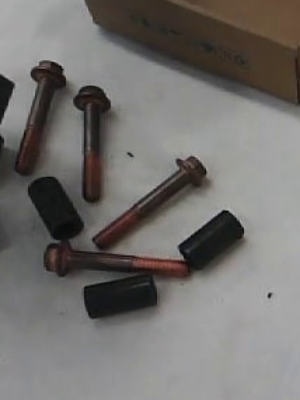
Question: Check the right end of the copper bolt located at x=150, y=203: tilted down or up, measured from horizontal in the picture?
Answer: up

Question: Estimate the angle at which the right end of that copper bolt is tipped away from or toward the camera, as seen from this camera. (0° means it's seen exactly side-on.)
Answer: 6° away

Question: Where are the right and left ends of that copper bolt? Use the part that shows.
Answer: x=201, y=162 and x=96, y=245

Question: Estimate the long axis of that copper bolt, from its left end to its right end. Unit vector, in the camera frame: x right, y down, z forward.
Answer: [0.76, -0.64, 0.10]

